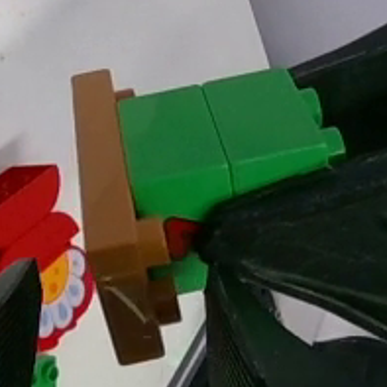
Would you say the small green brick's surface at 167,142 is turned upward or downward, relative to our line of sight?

Upward.

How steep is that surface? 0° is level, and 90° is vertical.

75 degrees.

